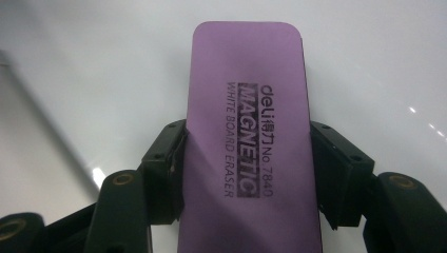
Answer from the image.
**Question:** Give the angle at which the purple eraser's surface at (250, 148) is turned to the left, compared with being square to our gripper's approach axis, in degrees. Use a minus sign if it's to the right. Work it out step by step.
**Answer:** Normal (right, down, forward): [-0.02, -0.28, -0.96]
Fingers: [-0.01, -0.31, 0.95]
Result: 2

